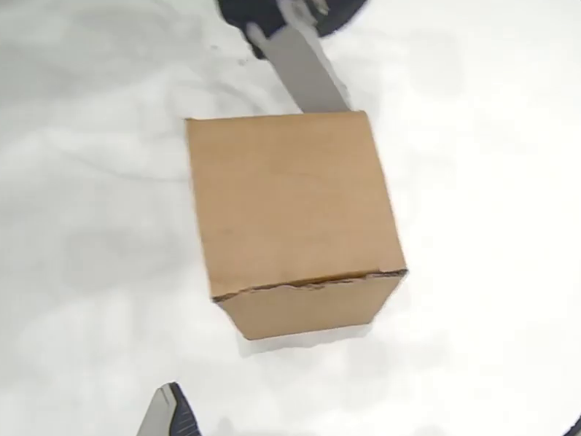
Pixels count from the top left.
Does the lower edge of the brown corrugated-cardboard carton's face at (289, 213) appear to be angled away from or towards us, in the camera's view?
towards
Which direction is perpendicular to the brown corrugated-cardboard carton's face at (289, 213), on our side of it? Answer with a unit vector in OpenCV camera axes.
[-0.03, -0.53, -0.85]
